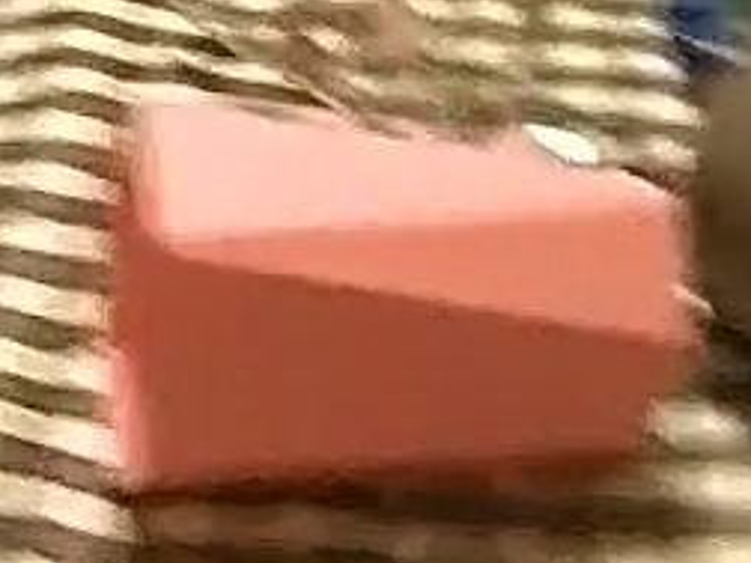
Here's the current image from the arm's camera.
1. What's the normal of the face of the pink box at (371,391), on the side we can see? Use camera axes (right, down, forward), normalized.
(0.24, 0.49, -0.84)
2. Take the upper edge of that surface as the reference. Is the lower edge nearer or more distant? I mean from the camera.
More distant
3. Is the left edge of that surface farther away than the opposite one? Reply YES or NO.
NO
